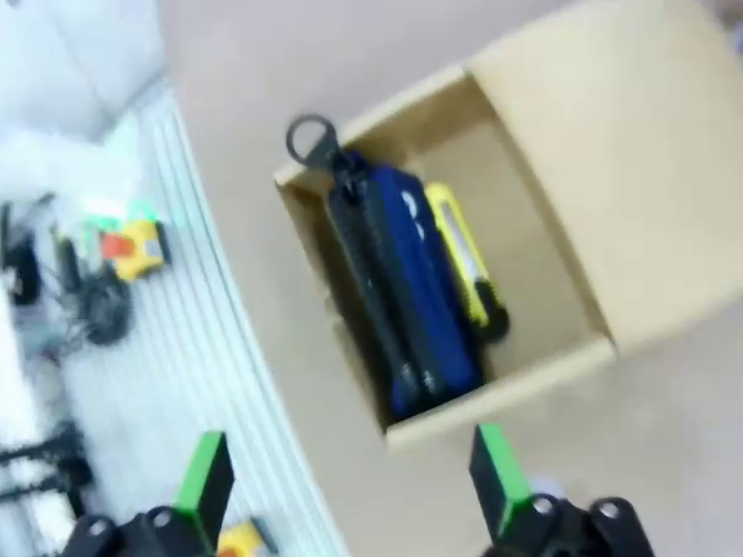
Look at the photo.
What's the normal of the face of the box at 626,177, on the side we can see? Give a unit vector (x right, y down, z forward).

[-0.37, -0.03, -0.93]

